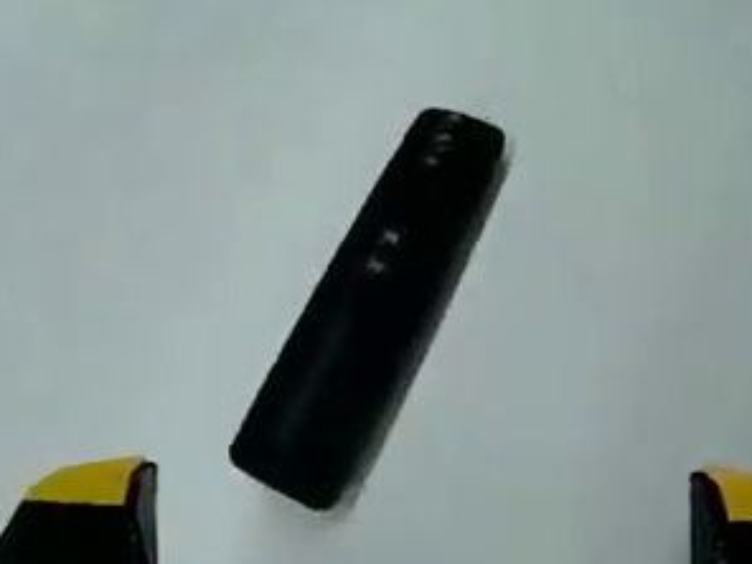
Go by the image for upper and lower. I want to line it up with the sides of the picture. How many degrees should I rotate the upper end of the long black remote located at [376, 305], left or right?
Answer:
Turn it left by 28 degrees
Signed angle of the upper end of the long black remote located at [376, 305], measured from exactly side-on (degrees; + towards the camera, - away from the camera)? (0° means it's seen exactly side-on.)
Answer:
-19
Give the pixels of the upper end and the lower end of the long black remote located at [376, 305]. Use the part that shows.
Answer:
[476, 117] and [278, 491]
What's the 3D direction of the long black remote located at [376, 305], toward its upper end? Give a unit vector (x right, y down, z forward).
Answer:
[0.45, -0.84, 0.31]
